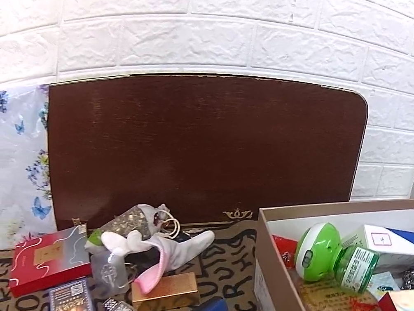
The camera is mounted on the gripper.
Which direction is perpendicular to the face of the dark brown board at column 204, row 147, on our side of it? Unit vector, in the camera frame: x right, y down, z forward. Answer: (0.06, 0.30, -0.95)
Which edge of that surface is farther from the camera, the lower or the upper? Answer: The lower edge
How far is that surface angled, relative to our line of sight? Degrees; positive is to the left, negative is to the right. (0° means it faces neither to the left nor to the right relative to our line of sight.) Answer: -3
